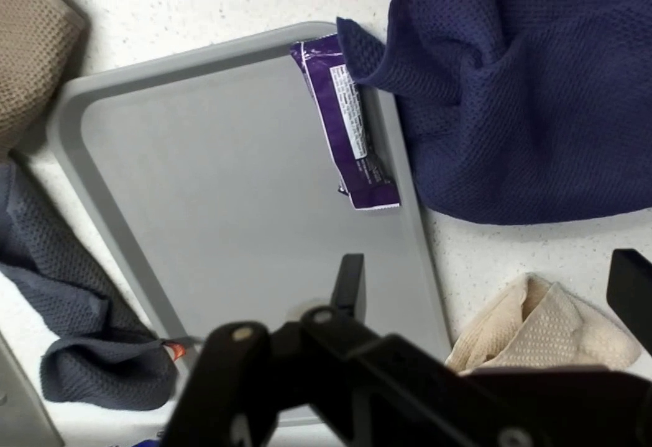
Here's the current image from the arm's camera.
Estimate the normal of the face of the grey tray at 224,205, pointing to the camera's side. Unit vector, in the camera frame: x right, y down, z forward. [-0.23, 0.47, -0.85]
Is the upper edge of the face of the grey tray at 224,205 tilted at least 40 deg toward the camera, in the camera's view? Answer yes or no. No
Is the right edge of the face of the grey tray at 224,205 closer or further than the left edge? Closer
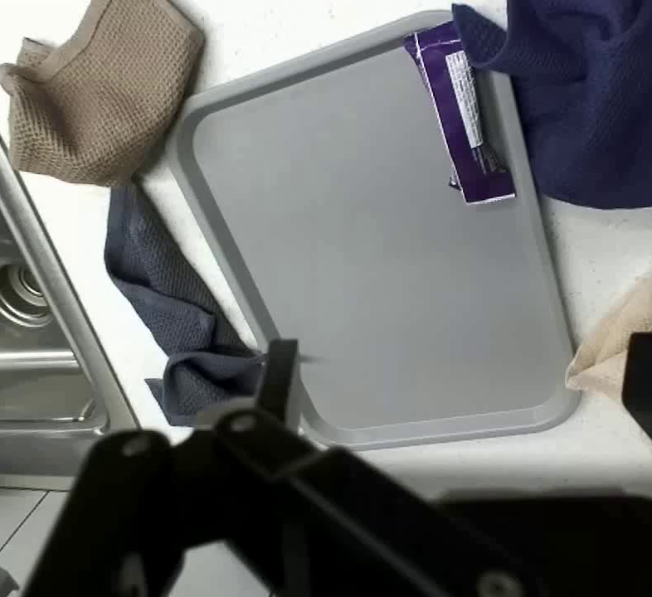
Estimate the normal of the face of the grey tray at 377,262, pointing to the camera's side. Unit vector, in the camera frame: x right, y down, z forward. [-0.25, 0.52, -0.82]
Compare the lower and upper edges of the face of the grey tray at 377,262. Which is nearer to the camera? Upper
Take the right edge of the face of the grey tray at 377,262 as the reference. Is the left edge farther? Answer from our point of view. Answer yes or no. Yes
